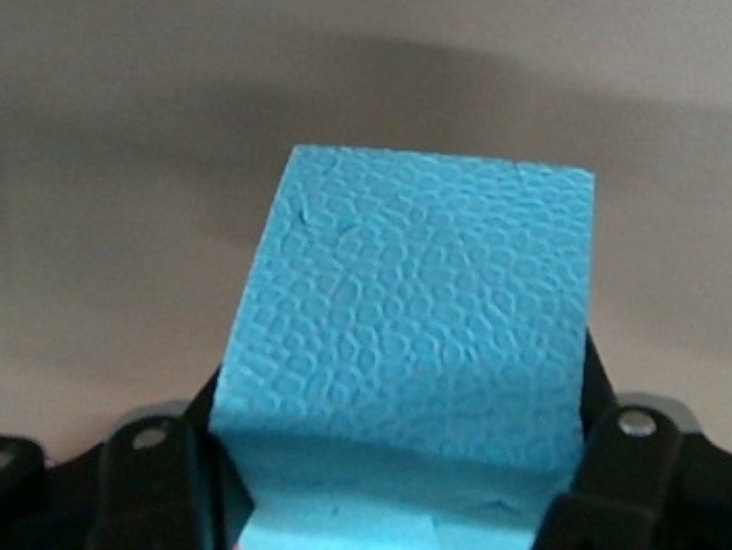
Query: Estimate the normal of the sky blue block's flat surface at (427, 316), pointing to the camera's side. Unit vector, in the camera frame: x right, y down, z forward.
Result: x=-0.07, y=-0.54, z=-0.84
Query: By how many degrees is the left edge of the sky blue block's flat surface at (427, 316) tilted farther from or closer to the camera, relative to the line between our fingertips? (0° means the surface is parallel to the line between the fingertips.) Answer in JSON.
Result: {"direction": "closer", "degrees": 2}
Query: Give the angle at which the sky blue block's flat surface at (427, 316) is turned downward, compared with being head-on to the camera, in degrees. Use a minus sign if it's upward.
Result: -30
